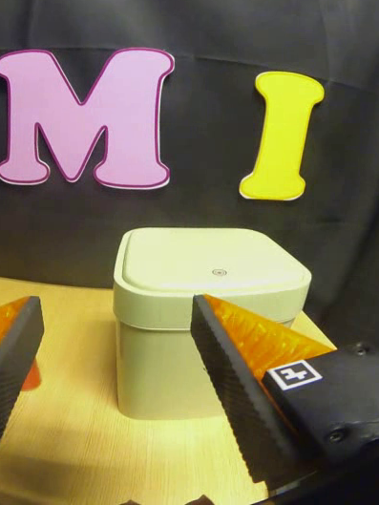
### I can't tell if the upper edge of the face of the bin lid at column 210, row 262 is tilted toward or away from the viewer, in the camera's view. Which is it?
Away.

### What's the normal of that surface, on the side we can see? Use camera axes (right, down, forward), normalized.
(0.05, -0.92, -0.39)

